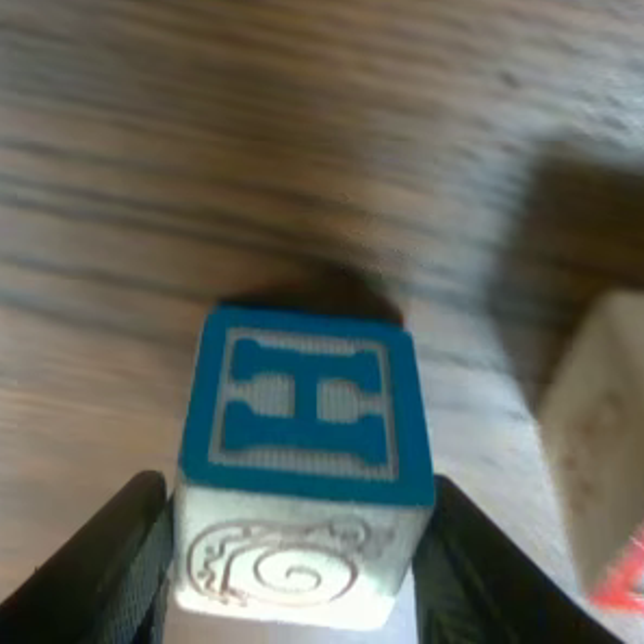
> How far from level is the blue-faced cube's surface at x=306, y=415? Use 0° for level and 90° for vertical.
86 degrees
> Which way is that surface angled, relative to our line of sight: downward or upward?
up
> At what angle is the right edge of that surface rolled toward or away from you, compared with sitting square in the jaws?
7 degrees away
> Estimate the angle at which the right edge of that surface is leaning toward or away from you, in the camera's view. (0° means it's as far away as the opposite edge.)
10 degrees away
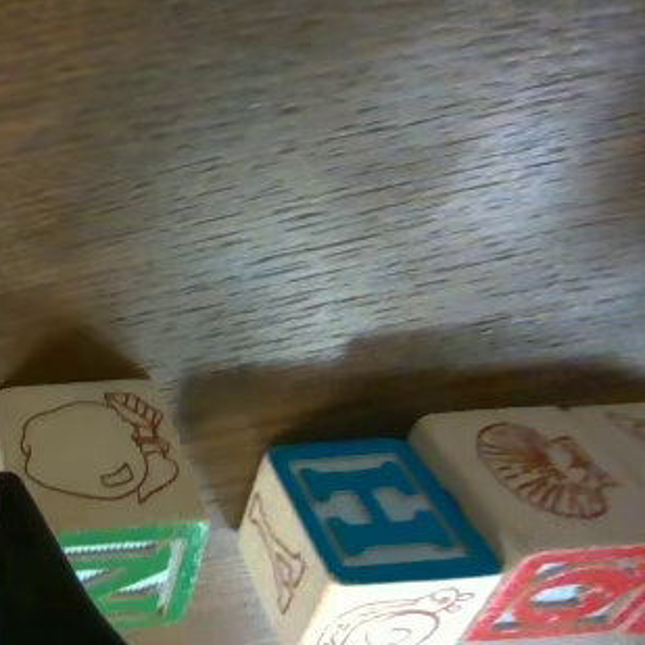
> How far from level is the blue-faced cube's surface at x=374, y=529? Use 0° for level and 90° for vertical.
89 degrees
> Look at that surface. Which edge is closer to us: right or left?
left
